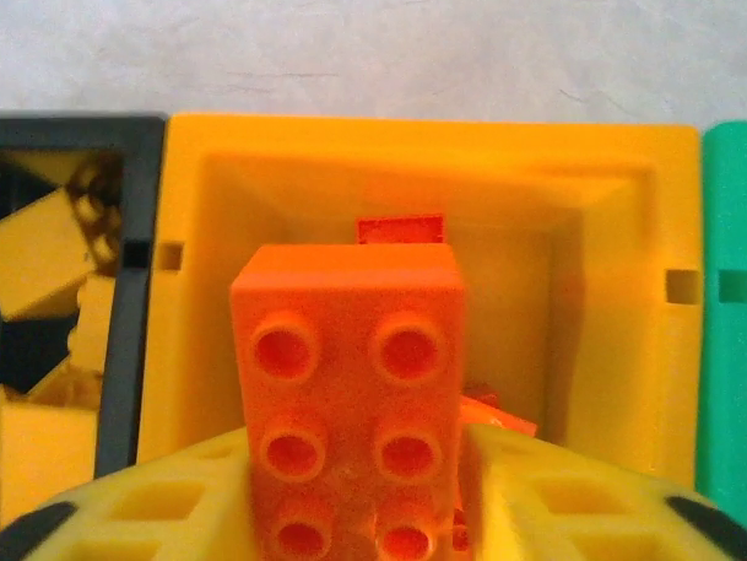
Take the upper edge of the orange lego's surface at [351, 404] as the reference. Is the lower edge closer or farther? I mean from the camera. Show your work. Normal (right, down, forward): (0.02, 0.34, -0.94)
Result: farther
